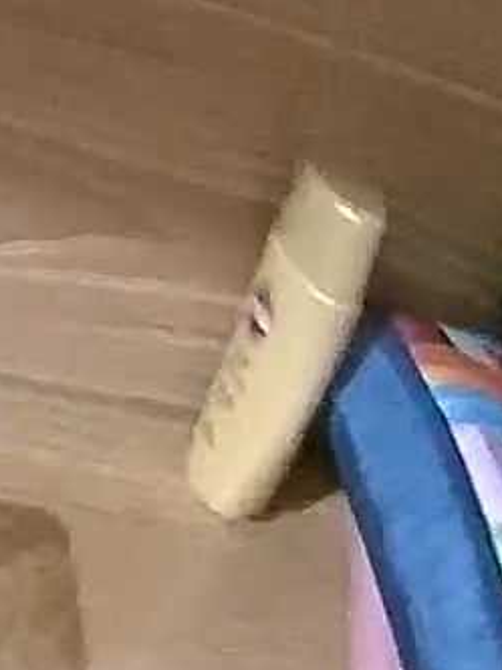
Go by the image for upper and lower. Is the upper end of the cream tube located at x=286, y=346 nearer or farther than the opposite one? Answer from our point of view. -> Nearer.
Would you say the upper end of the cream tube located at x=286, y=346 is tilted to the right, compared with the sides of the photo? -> Yes.
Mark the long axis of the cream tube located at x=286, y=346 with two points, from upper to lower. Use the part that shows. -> x=343, y=175 and x=217, y=512
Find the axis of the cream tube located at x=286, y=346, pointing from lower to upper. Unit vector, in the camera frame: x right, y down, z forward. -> (0.34, -0.84, -0.43)
